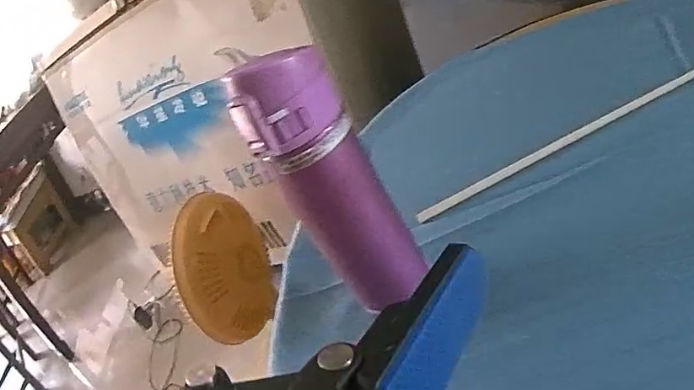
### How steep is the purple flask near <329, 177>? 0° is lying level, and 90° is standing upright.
88 degrees.

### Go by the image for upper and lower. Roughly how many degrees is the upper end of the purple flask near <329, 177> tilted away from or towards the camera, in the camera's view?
28 degrees towards.

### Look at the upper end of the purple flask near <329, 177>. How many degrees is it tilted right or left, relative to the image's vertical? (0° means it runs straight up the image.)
30 degrees left.

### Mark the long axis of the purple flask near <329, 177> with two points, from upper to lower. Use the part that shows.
<265, 48> and <407, 297>

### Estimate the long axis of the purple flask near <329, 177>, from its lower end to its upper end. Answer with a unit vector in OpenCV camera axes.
x=-0.46, y=-0.75, z=-0.48

